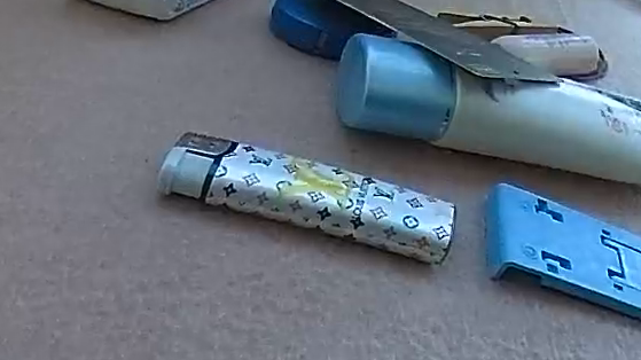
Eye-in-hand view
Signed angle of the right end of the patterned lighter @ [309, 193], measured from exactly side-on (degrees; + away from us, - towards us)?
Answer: -3
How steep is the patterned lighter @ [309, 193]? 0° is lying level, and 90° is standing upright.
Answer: 0°.
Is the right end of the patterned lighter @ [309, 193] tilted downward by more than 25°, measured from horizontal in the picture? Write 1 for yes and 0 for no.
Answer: 0
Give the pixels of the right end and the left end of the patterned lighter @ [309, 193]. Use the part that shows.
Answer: [453, 238] and [164, 157]
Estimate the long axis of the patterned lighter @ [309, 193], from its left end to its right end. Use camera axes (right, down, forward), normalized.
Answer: (0.95, 0.31, -0.03)
